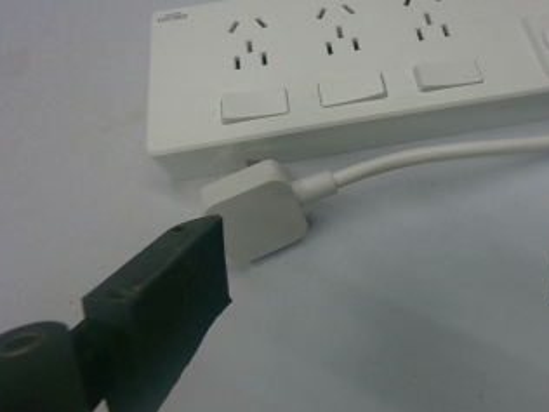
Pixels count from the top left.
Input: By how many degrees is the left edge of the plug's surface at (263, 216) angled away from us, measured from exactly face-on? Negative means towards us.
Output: -15
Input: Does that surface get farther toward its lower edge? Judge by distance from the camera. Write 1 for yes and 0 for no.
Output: 1
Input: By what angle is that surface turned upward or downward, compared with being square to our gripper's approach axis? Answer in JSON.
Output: {"direction": "down", "degrees": 22}
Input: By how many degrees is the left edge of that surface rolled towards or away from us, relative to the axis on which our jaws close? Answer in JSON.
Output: {"direction": "towards", "degrees": 22}
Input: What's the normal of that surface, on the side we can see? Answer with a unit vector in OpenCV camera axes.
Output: x=0.23, y=0.59, z=-0.77
